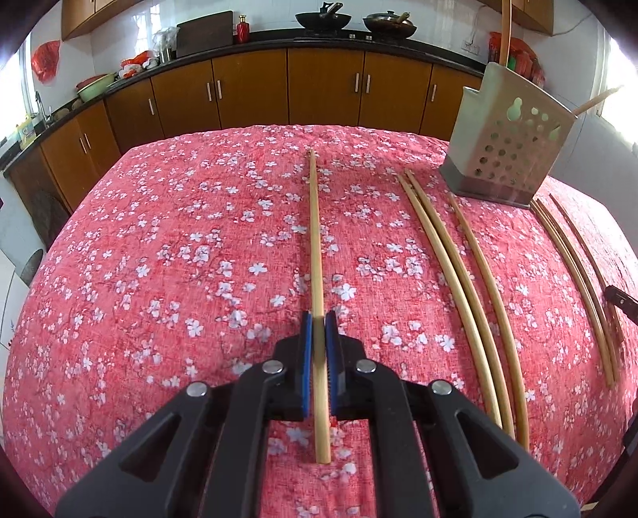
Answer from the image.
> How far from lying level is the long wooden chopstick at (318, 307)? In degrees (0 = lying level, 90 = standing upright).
0 degrees
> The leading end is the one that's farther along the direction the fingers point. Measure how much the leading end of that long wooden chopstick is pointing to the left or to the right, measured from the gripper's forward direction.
2 degrees left
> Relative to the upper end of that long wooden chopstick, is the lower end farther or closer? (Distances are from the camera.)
closer
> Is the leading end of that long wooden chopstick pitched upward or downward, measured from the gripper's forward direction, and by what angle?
36 degrees up
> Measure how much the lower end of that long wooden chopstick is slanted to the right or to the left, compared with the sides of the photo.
2 degrees right
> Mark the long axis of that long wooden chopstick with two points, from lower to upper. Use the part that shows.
(324, 463) and (312, 149)
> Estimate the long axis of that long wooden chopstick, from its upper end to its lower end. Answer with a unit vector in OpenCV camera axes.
(0.04, 0.78, -0.62)
